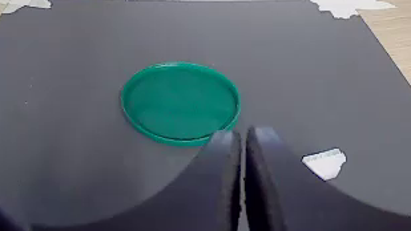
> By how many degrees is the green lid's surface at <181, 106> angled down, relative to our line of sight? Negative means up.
-44
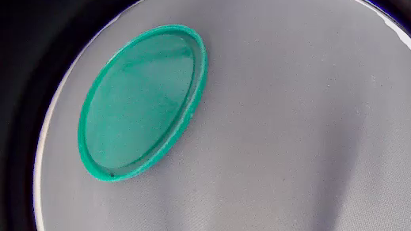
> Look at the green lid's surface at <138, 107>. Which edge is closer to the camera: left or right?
right
